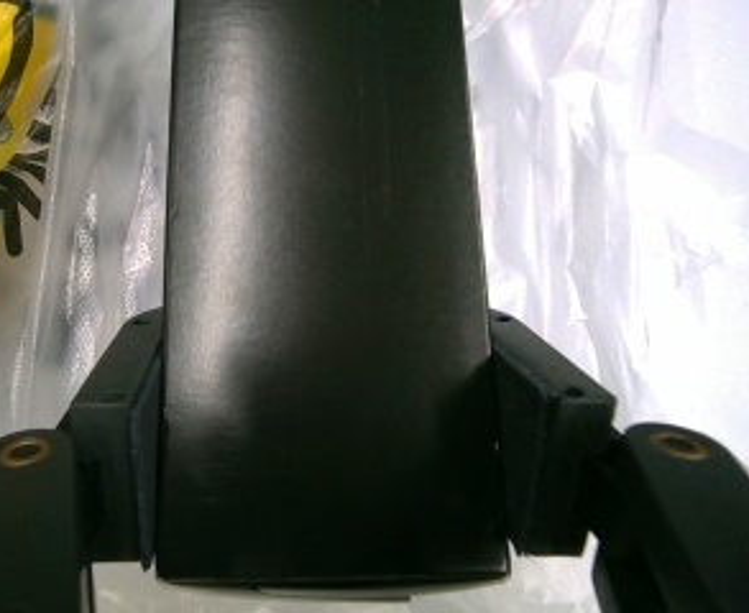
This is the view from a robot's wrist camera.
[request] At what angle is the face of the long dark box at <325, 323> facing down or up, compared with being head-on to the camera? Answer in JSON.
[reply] {"direction": "up", "degrees": 10}
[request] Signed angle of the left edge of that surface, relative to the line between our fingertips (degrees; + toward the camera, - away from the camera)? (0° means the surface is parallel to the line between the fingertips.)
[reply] -1
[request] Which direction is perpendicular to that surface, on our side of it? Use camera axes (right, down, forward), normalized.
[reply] (0.18, -0.21, -0.96)
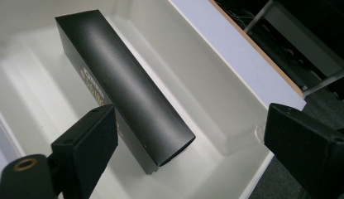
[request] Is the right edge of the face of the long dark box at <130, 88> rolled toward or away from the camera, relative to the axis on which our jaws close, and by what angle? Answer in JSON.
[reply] {"direction": "away", "degrees": 19}
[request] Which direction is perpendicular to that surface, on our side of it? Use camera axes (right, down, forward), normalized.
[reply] (0.32, -0.45, -0.84)
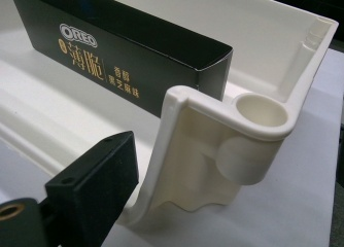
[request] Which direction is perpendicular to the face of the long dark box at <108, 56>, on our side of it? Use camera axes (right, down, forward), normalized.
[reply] (-0.61, 0.53, -0.59)
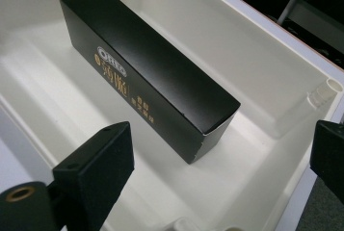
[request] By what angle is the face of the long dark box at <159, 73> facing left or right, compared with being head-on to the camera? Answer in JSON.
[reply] {"direction": "right", "degrees": 9}
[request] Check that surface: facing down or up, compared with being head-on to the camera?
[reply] up
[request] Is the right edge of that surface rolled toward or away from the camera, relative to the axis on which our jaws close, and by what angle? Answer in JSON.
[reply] {"direction": "away", "degrees": 15}
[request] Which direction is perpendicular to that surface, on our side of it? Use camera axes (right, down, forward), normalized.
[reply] (0.14, -0.55, -0.82)
